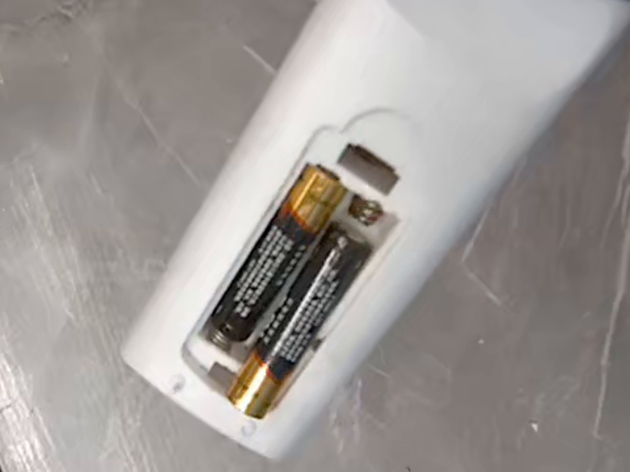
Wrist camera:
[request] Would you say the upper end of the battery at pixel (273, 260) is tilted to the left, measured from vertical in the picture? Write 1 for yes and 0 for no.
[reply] 0
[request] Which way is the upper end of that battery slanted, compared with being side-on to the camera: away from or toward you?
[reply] Toward me
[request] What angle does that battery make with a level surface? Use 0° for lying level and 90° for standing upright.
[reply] 28°
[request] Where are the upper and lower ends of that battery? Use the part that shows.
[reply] (331, 171) and (217, 345)
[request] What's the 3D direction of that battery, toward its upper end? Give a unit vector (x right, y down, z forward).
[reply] [0.54, -0.76, -0.38]
